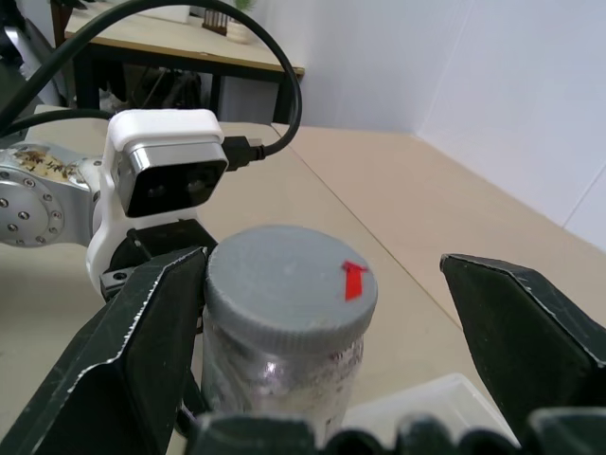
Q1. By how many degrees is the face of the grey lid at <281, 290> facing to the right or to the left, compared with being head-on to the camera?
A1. 4 degrees right

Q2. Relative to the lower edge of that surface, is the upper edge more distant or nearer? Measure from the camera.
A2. More distant

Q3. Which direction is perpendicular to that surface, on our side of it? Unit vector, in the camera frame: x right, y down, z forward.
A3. [0.08, -0.82, -0.57]

